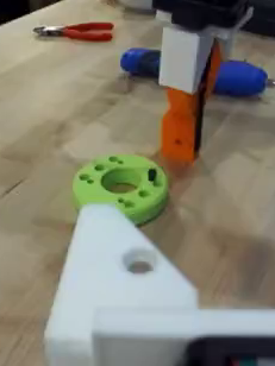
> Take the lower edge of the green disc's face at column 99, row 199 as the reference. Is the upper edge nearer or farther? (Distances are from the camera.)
farther
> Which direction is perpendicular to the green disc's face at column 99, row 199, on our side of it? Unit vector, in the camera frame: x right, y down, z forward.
x=-0.01, y=-0.76, z=-0.65
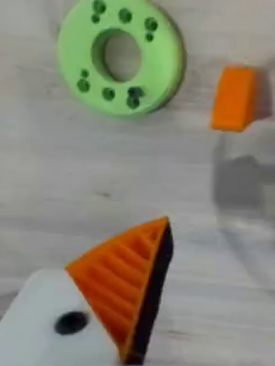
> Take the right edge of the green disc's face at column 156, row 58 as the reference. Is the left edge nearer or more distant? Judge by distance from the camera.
more distant
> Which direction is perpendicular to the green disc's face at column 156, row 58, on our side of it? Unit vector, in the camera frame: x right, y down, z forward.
x=-0.33, y=0.19, z=-0.92
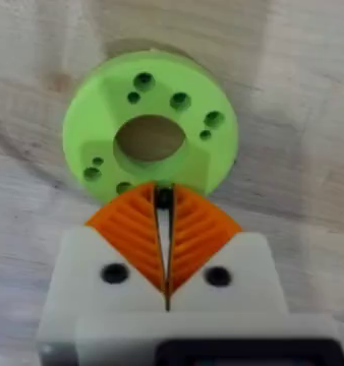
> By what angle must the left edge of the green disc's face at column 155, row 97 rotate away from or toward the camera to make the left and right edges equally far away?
turn it 1 deg away from the camera
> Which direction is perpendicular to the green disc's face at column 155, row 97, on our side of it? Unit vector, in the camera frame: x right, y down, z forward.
x=0.05, y=0.57, z=-0.82
